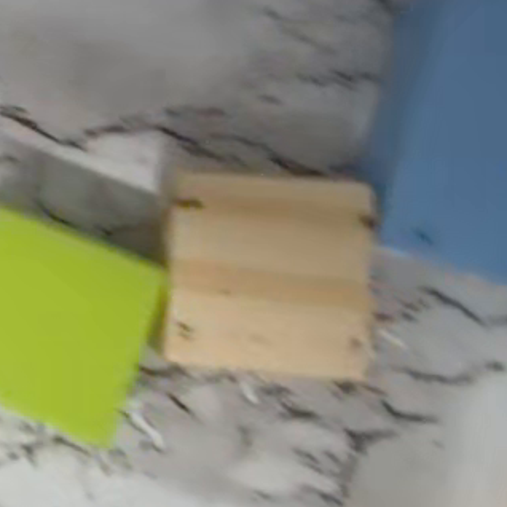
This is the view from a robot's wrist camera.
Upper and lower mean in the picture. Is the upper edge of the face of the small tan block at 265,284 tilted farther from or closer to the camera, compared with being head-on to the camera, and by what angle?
8 deg closer
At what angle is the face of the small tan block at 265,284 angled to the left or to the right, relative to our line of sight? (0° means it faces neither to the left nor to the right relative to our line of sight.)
17 deg right
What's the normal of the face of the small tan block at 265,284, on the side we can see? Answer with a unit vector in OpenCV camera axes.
(0.28, 0.11, -0.95)
